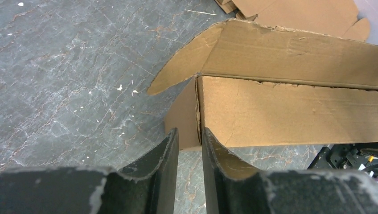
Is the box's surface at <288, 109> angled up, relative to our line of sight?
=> Yep
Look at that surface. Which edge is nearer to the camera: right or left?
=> Left
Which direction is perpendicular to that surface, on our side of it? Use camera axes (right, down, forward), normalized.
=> (0.27, -0.24, -0.93)
